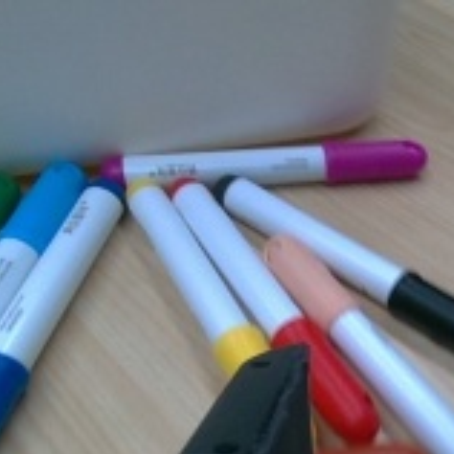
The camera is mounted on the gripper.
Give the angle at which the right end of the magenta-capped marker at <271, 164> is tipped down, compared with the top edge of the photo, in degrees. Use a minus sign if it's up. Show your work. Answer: Ends: right <426, 159>; left <101, 169>
Result: -2
